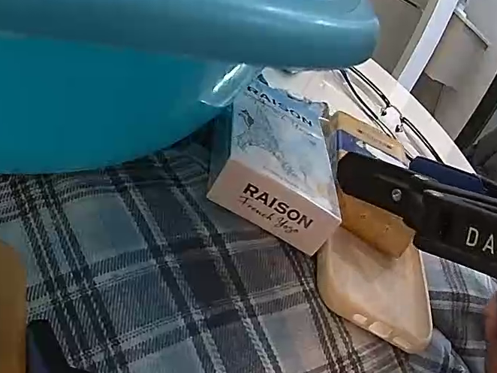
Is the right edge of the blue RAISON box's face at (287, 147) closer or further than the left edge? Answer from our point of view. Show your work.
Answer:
Normal (right, down, forward): (0.50, -0.69, -0.52)
Result: further
